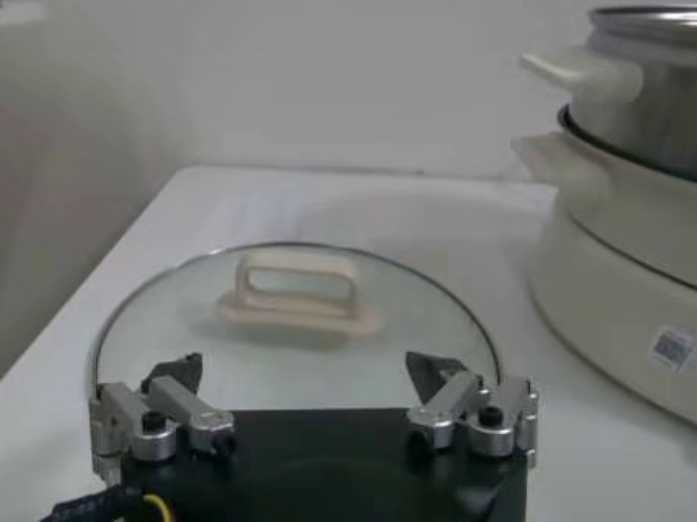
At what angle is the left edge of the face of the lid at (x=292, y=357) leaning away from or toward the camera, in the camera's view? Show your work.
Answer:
Normal (right, down, forward): [0.07, -0.84, -0.53]
Result: 2 deg toward
